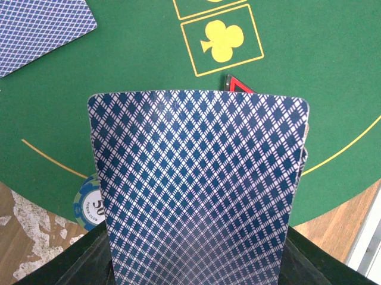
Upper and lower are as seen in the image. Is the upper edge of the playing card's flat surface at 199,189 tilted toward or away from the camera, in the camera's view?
toward
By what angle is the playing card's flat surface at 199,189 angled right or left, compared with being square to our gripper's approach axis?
5° left
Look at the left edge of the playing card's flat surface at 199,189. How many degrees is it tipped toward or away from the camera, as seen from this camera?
3° away
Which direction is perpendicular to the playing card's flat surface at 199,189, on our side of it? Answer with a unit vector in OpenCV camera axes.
[-0.08, 0.28, -0.96]
